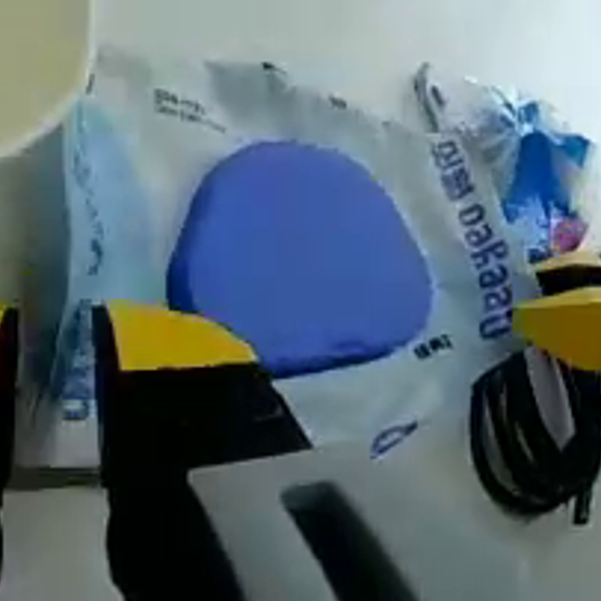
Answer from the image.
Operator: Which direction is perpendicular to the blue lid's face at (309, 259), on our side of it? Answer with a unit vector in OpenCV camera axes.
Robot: (0.68, -0.25, -0.69)
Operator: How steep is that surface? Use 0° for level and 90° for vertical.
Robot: 1 degree
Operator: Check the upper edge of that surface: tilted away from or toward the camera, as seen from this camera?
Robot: Away from the camera
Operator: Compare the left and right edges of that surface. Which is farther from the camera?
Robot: The right edge
